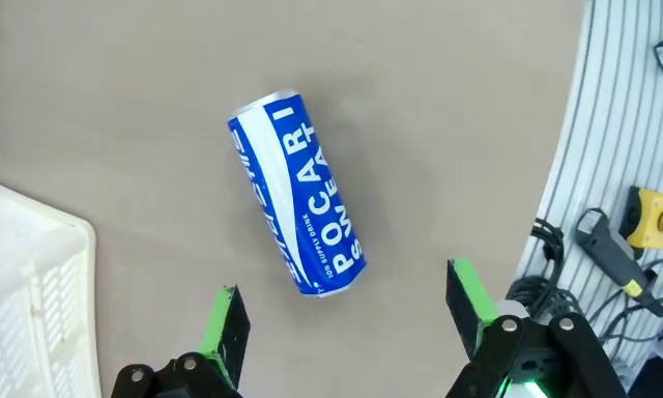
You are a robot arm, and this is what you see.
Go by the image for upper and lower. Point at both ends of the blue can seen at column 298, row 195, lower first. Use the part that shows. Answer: column 336, row 293 and column 262, row 97
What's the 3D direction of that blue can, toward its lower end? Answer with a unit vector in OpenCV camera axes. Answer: x=0.33, y=0.92, z=0.23
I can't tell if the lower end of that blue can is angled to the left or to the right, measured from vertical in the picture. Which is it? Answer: to the right
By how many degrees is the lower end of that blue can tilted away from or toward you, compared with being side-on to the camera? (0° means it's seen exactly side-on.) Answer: away from me by 12 degrees
